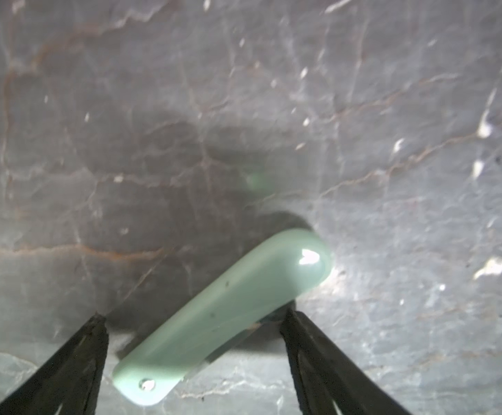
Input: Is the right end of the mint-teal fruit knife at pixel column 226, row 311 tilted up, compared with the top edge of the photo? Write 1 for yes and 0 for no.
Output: 1
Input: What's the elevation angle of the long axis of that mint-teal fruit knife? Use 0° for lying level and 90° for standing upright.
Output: 0 deg.
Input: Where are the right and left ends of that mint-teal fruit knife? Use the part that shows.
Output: column 319, row 238 and column 117, row 395
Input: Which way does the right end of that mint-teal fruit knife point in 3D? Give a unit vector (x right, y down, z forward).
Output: [0.77, -0.64, -0.02]
